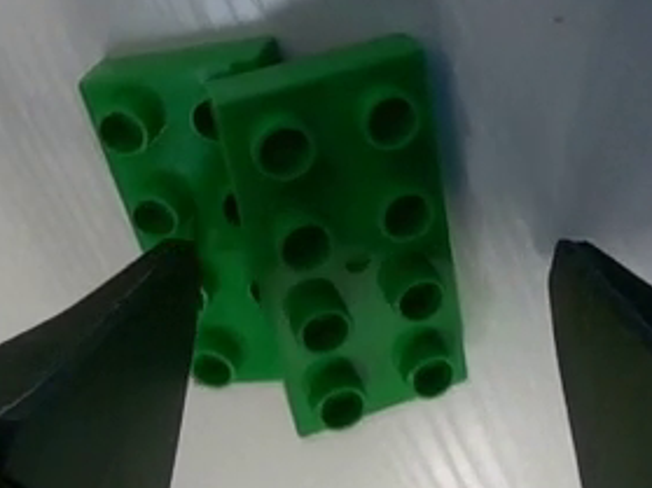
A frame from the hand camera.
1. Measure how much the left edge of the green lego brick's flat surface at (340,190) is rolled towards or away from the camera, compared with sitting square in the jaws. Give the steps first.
Normal (right, down, forward): x=0.14, y=0.51, z=-0.85
Line between the fingertips: x=1.00, y=0.00, z=-0.06
Result: 11 degrees towards
